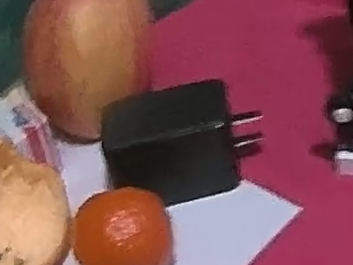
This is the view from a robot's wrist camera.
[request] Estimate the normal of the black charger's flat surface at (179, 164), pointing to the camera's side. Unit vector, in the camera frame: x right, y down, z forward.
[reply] x=0.06, y=0.51, z=-0.86
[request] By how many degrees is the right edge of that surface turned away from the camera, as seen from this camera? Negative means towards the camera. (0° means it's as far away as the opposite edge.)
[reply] 5
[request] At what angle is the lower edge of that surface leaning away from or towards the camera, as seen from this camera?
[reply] 34 deg away from the camera
